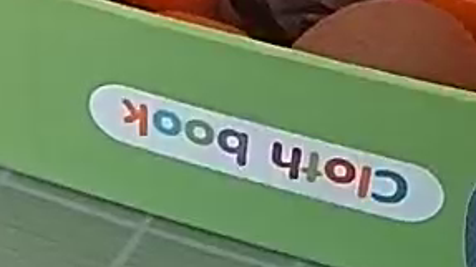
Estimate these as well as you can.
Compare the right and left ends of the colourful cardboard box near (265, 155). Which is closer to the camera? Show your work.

Ends: right (444, 206); left (85, 101)
Axis, left to right (right, down, forward): x=0.94, y=0.28, z=-0.18
Result: the right end

